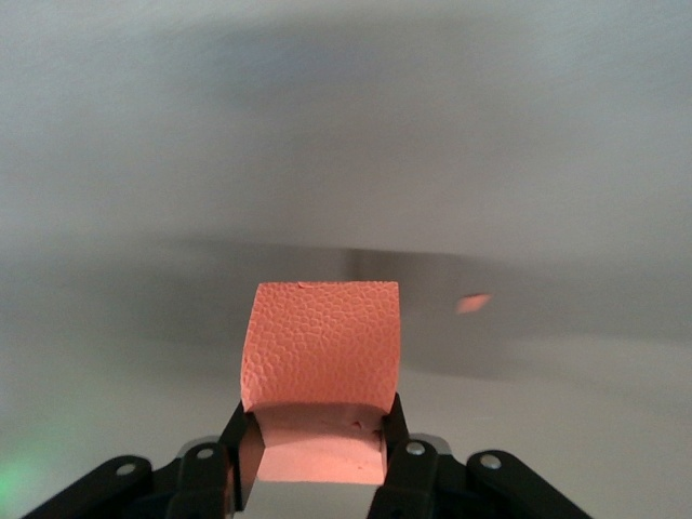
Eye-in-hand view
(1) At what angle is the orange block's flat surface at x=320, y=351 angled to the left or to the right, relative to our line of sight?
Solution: 4 deg left.
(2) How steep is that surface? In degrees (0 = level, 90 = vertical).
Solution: 70 deg.
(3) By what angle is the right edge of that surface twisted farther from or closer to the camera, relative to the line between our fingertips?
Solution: 1 deg closer.
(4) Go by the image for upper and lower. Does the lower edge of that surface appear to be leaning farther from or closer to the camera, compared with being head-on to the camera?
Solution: Closer.
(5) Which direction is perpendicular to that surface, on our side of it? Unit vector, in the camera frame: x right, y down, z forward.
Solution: (-0.02, -0.67, -0.75)
